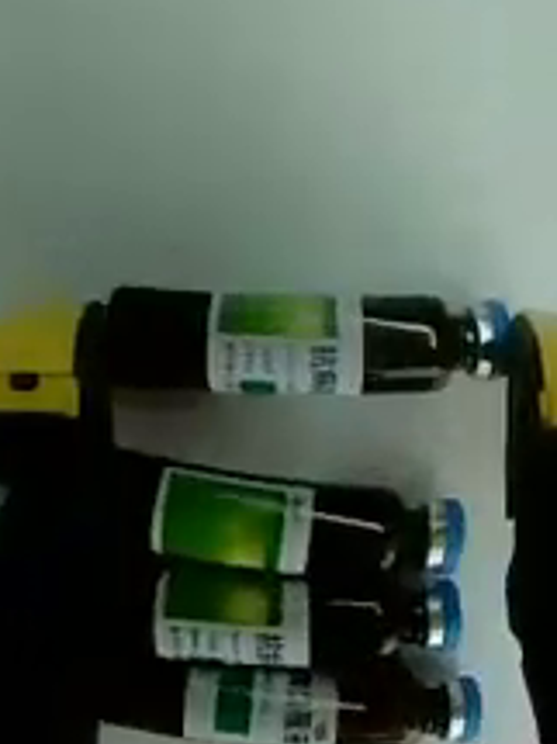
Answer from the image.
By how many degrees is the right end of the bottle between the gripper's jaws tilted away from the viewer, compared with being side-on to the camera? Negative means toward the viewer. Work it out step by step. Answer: Ends: right <508, 339>; left <106, 338>
Axis, left to right (right, down, forward): [1.00, 0.01, -0.06]
Result: -1
